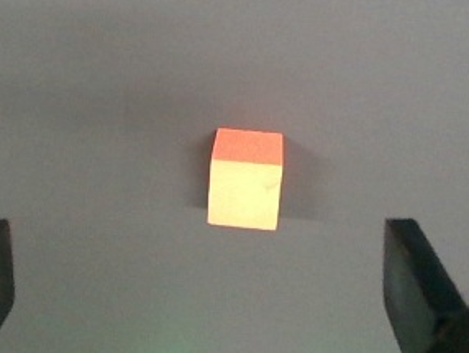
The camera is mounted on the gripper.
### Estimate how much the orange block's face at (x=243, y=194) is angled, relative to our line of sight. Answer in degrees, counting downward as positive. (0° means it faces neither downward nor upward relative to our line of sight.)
31

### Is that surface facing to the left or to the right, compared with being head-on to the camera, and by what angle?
0°

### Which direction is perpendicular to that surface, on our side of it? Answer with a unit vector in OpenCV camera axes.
(-0.01, 0.50, -0.87)

